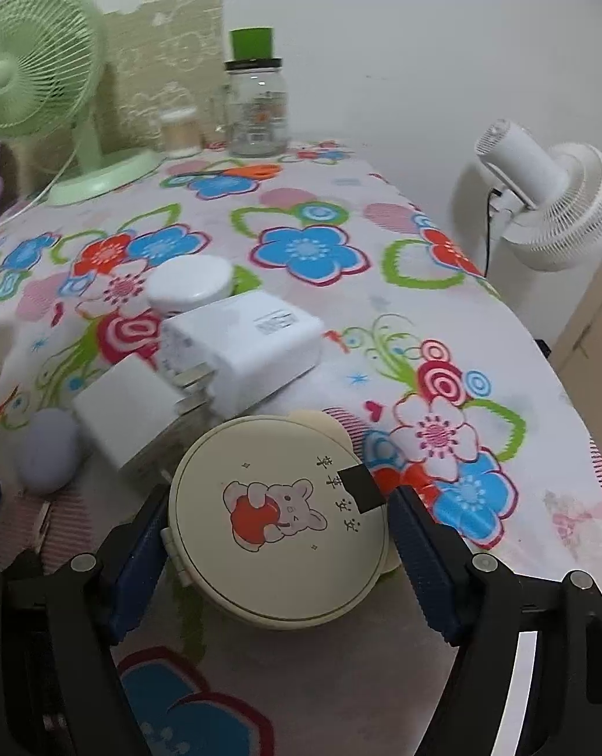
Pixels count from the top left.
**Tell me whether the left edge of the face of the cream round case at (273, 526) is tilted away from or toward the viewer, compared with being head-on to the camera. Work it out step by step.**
Normal (right, down, forward): (0.29, -0.64, -0.71)
Result: Toward the viewer.

